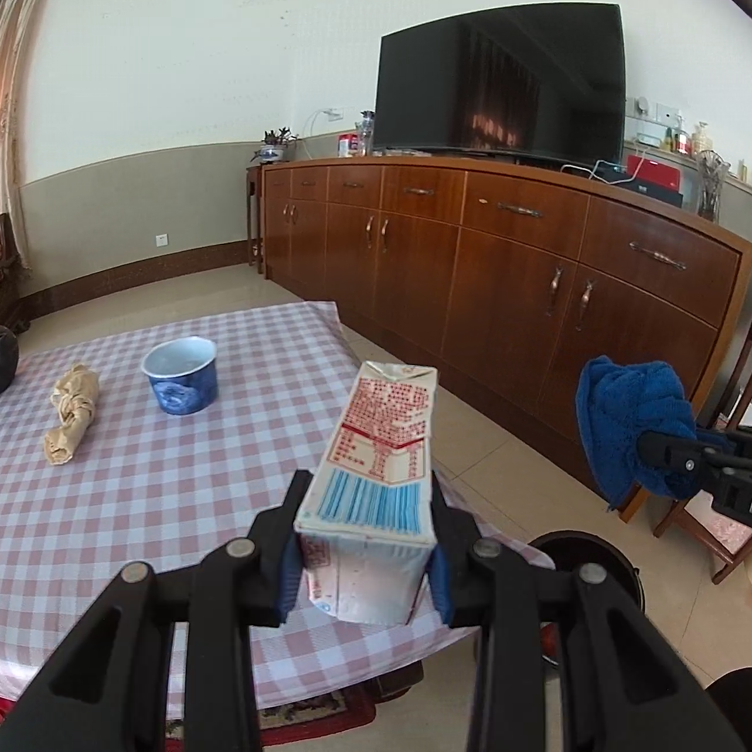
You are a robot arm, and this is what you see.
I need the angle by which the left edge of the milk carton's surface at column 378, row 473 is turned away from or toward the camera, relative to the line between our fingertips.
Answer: toward by 2°
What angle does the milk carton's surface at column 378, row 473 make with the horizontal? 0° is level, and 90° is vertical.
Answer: 4°
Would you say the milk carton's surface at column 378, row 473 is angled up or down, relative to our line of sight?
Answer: up
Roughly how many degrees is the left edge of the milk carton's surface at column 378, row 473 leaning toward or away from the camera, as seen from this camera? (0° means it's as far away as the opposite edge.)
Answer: toward by 6°
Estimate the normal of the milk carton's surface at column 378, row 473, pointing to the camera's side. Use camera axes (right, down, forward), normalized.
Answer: (0.08, -0.81, -0.58)
